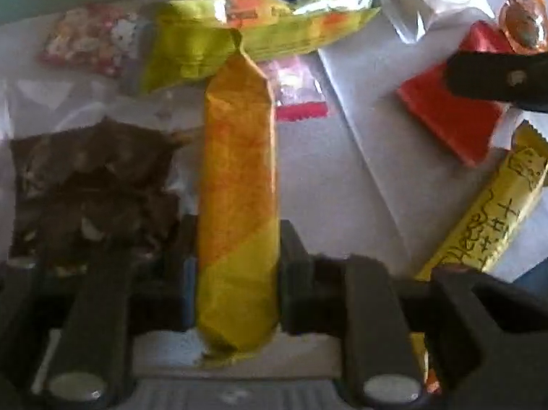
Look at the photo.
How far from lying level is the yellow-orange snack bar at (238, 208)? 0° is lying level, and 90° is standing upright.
8 degrees
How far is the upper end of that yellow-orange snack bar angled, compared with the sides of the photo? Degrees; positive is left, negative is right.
-1
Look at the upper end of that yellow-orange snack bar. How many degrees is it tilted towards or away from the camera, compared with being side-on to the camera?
away by 27 degrees
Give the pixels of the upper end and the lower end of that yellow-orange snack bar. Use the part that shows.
(241, 52) and (235, 363)
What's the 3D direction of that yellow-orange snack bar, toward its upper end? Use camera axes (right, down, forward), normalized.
(-0.02, -0.91, 0.42)
